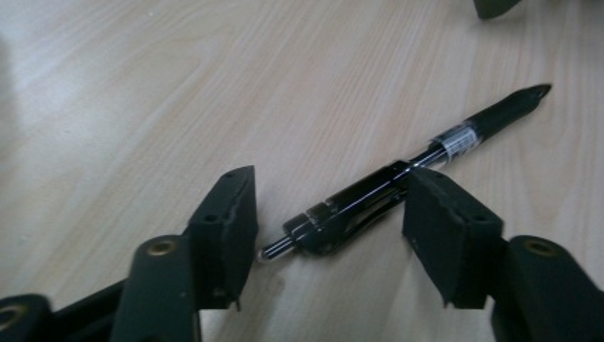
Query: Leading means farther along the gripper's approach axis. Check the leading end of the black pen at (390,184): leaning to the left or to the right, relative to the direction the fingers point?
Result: To the right.
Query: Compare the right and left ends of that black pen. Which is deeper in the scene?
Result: The right end.
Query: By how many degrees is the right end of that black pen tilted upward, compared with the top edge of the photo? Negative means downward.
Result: 33
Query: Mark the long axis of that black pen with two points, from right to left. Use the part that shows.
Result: (547,83) and (262,266)
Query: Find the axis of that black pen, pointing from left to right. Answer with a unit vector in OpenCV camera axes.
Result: (0.83, -0.47, 0.30)
